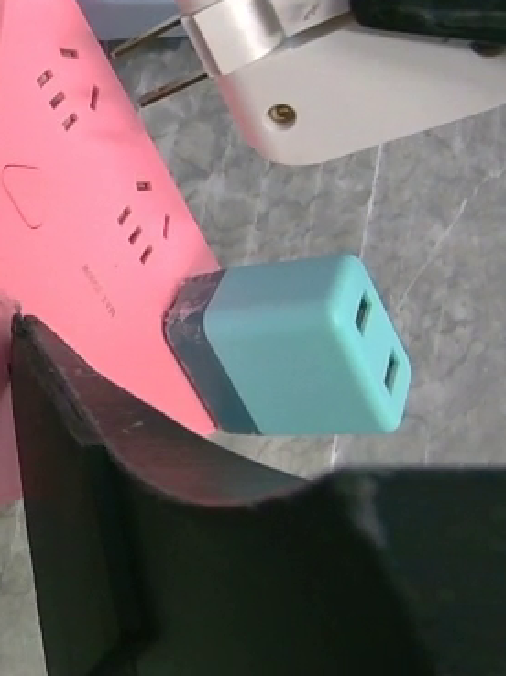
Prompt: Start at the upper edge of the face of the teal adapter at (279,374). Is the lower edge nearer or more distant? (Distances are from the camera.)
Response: more distant

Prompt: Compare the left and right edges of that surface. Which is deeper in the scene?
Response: left

